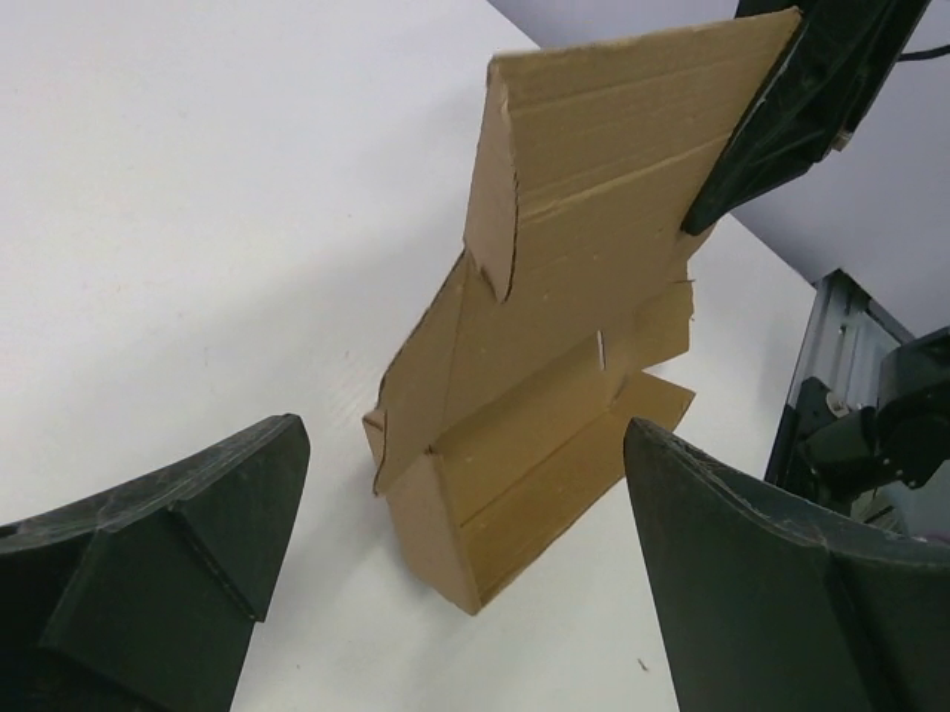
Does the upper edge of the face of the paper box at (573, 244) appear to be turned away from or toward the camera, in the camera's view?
toward
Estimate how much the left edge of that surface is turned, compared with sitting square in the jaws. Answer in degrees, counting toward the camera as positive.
46
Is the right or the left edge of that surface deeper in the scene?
right
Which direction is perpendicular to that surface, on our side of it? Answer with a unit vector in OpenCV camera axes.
x=0.70, y=0.57, z=-0.42
